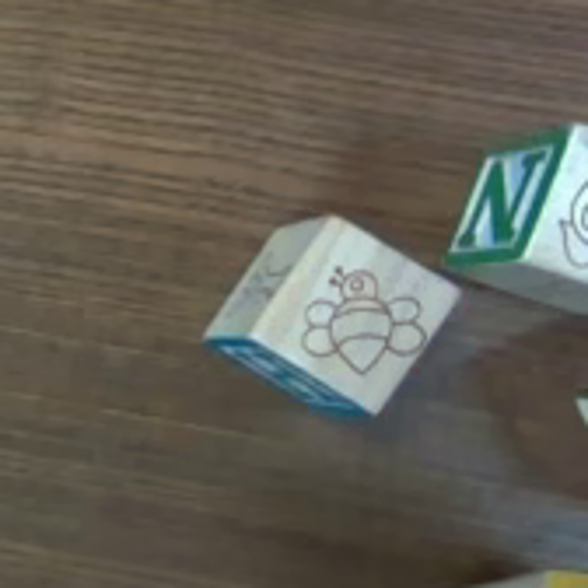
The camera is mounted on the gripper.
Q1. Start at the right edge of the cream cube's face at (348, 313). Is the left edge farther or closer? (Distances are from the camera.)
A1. Closer

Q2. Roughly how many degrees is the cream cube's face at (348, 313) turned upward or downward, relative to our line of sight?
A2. 1 degree upward

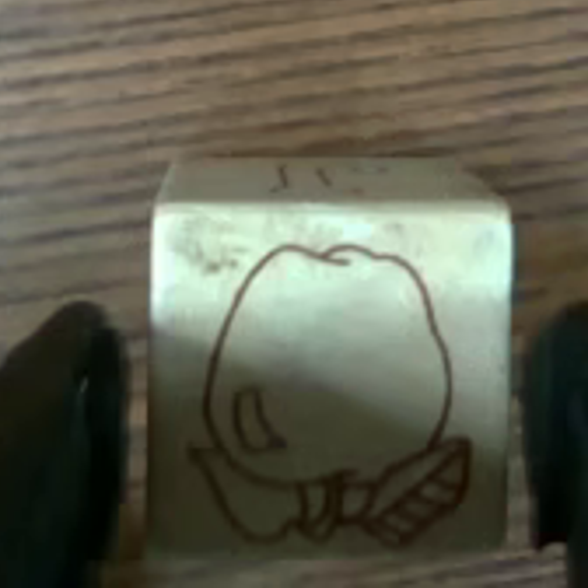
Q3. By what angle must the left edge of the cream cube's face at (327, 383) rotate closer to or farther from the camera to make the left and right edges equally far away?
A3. Turn it 3 degrees farther from the camera

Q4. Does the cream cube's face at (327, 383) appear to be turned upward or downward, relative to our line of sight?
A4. Downward

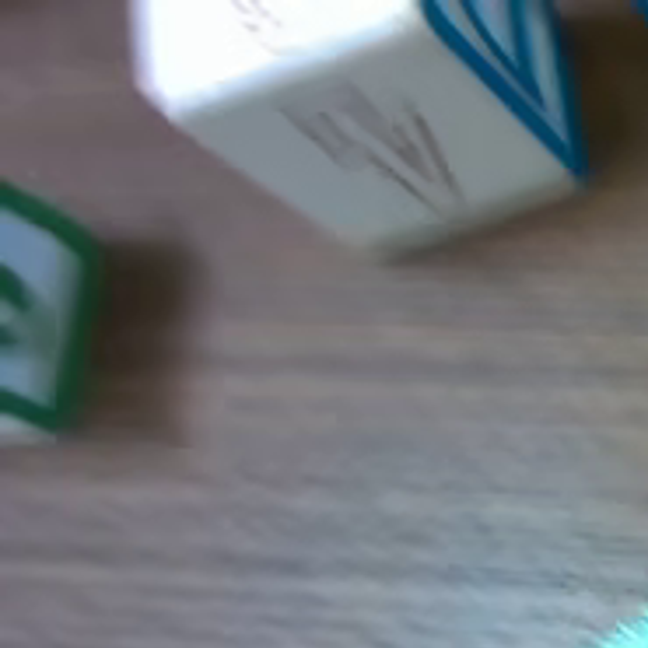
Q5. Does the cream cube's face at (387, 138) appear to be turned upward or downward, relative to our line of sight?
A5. Downward

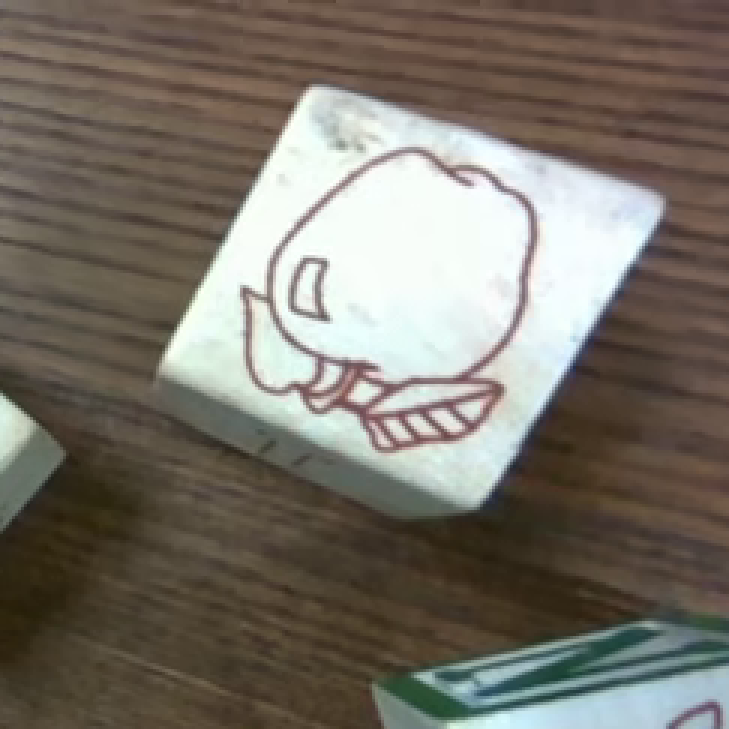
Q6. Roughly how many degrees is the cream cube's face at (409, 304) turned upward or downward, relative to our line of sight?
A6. 12 degrees upward

